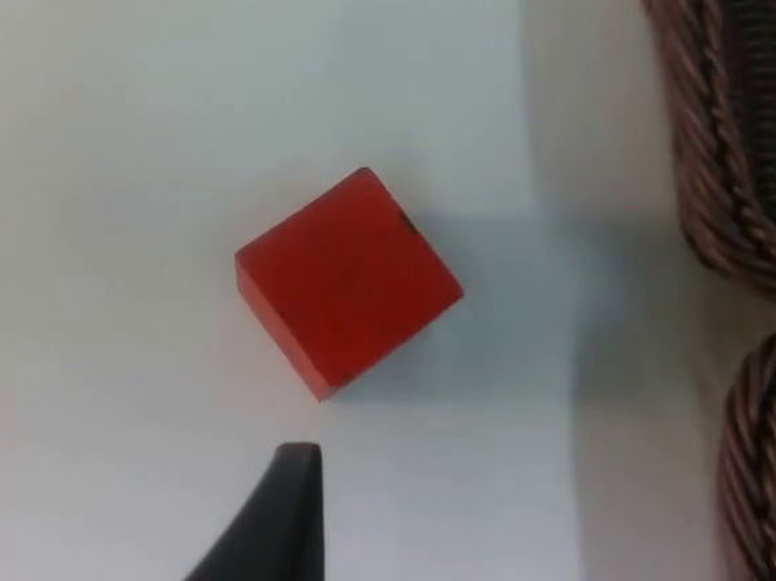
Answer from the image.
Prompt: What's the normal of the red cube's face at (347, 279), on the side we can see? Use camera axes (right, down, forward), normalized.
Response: x=0.15, y=-0.22, z=-0.96

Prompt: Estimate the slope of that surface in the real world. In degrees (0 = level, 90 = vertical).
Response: 1°

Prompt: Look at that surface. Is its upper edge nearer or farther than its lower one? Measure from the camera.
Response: farther

